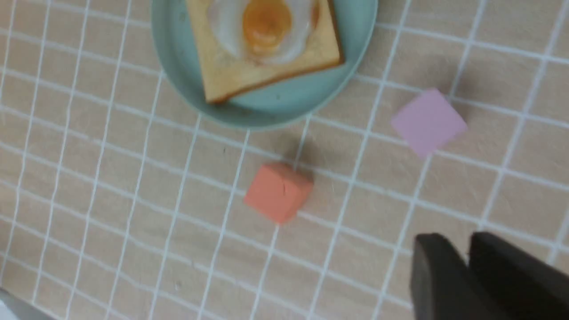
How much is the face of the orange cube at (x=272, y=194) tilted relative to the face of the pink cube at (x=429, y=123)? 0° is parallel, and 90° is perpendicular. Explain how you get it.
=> Normal (right, down, forward): [-0.35, 0.07, -0.94]
Other normal: [-0.36, 0.07, -0.93]
Result: 1°.
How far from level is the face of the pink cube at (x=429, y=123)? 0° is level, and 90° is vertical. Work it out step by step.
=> Normal (right, down, forward): [-0.36, 0.07, -0.93]
Up: [-0.36, 0.06, -0.93]
Result: 0°.
